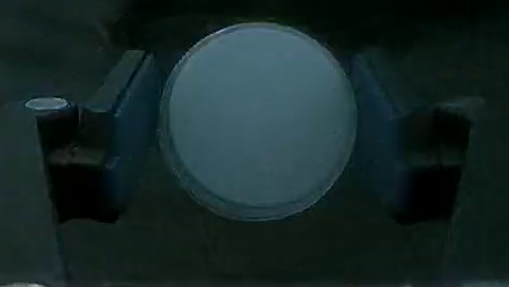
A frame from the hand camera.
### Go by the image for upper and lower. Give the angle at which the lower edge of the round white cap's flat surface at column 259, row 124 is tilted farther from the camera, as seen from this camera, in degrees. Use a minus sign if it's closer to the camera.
-8

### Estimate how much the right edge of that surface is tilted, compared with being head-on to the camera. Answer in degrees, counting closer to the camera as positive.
6

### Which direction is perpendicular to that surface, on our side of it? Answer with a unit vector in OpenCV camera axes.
(-0.10, -0.11, -0.99)

